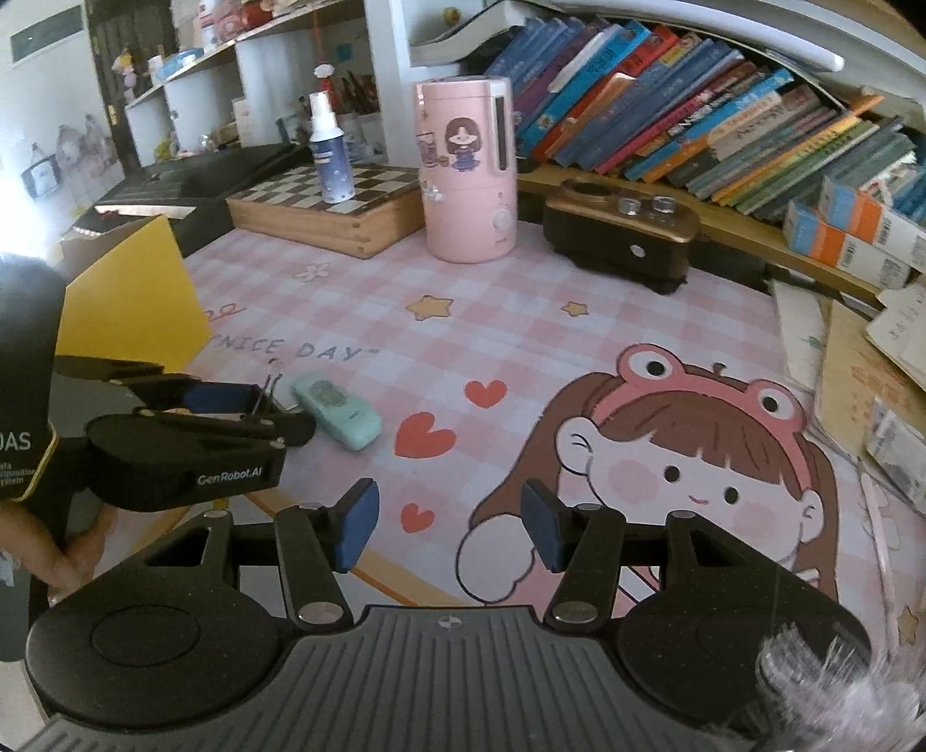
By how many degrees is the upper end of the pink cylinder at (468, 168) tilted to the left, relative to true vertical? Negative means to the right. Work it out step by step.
Ends: upper (455, 76); lower (479, 262)
Axis, lower to upper (right, down, forward): [-0.11, -0.74, -0.66]
Up: [-0.06, -0.73, -0.68]
Result: 3

